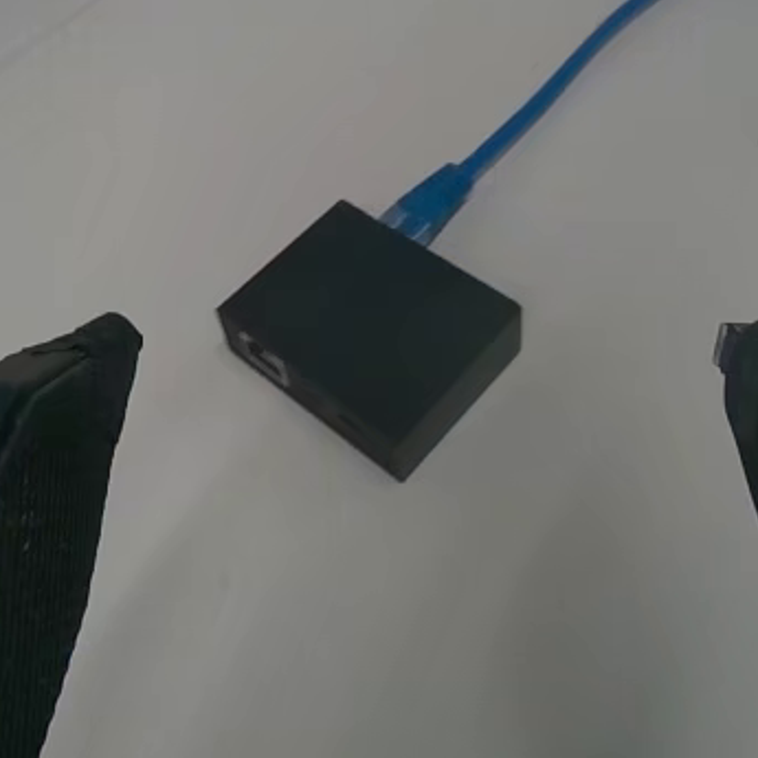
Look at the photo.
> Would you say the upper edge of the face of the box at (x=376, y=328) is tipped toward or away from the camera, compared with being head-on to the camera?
away
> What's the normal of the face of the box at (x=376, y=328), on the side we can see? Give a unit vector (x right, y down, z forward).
[-0.08, -0.50, -0.86]
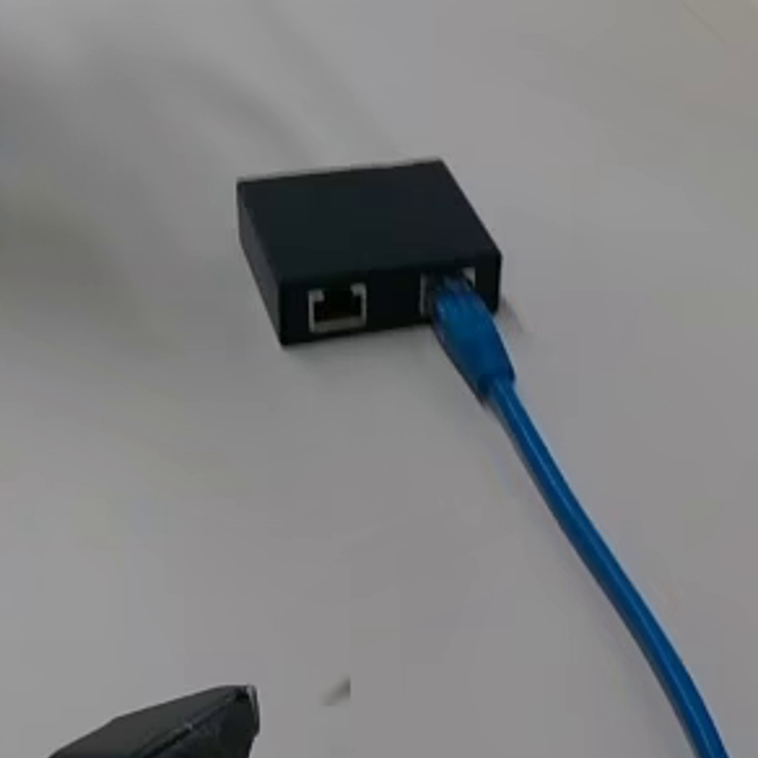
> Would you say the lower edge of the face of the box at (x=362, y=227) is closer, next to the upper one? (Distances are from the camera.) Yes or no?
yes
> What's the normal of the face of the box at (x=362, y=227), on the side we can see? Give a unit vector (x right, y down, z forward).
[0.02, -0.77, -0.64]
